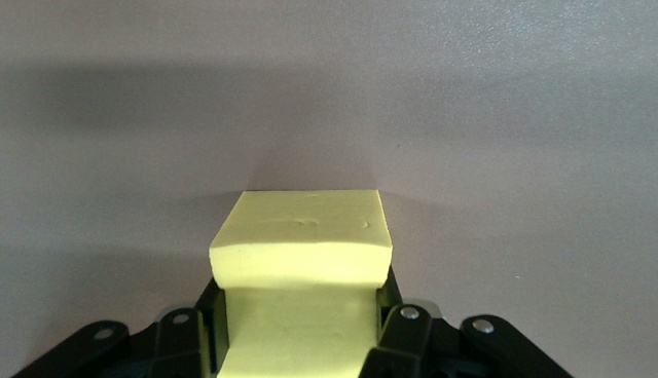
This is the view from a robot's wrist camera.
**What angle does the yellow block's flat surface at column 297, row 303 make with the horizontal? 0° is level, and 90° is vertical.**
4°

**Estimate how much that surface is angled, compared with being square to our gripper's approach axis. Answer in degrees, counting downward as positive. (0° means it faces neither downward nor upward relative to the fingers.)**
1

